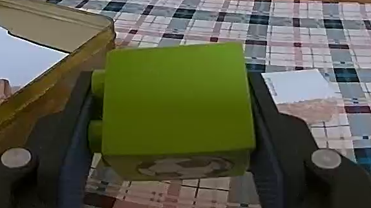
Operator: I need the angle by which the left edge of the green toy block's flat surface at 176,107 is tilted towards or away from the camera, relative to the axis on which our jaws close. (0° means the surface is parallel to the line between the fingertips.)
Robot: away from the camera by 2 degrees
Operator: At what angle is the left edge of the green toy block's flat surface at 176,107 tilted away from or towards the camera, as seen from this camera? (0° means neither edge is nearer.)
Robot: away from the camera by 1 degree
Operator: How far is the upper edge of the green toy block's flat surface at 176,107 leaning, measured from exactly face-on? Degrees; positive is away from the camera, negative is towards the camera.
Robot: 22
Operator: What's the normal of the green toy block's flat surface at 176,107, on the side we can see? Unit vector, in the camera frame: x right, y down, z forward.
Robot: (0.00, -0.38, -0.93)
